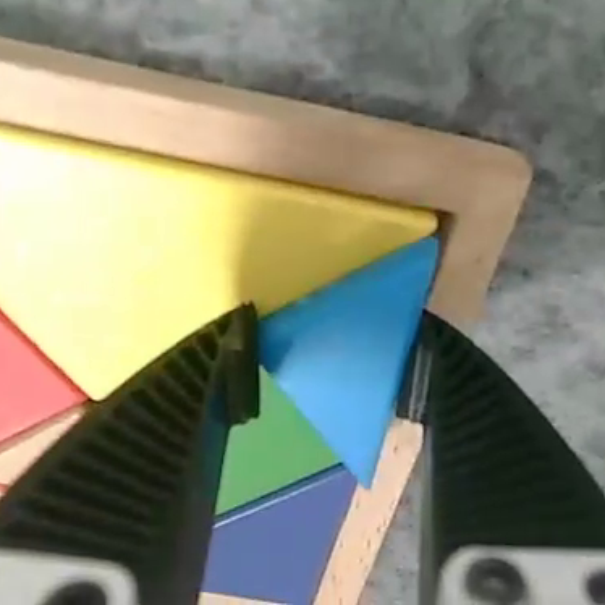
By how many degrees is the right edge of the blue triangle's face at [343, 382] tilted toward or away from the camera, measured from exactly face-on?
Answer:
toward the camera by 7 deg
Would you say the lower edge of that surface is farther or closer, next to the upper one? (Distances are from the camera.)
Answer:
farther
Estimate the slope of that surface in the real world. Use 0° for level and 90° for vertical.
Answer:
15 deg
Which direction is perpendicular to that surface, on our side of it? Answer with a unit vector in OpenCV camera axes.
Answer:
x=-0.16, y=0.35, z=-0.92
